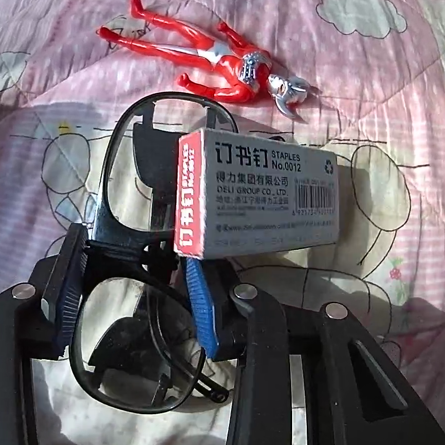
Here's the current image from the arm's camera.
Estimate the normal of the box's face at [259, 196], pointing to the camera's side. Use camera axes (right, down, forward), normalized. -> [0.57, 0.04, -0.82]
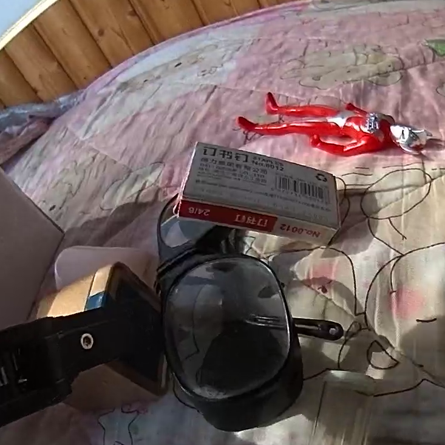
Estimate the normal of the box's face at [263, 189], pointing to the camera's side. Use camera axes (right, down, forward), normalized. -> [0.20, -0.60, -0.77]
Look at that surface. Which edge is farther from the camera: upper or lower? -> Upper.
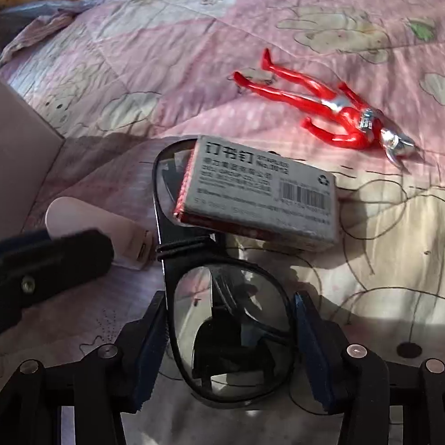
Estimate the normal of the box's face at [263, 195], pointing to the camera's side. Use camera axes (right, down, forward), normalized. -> [0.23, -0.27, -0.93]
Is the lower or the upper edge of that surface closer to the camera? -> Lower.
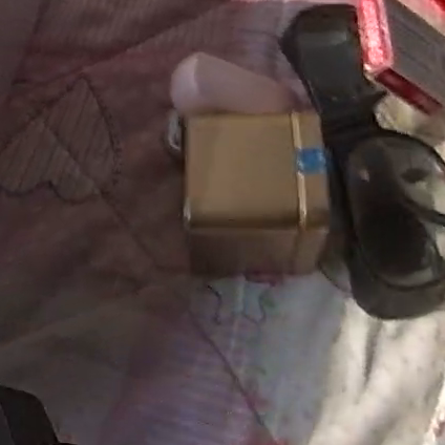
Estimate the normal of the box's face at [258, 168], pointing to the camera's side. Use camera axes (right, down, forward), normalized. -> [0.00, -0.40, -0.92]
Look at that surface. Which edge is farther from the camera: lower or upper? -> Upper.
